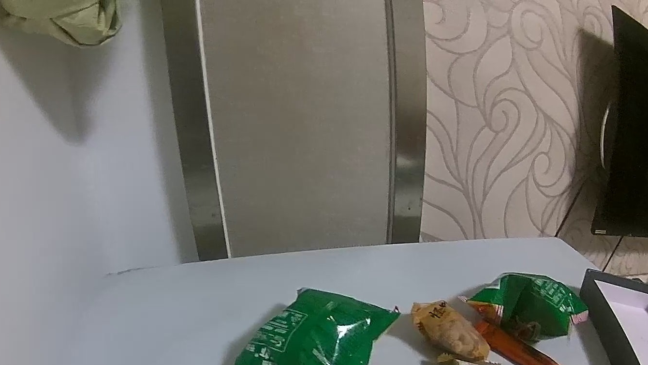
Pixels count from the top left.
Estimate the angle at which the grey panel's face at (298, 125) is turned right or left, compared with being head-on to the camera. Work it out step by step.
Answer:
Normal (right, down, forward): [0.13, 0.26, -0.96]
Result: 4° right
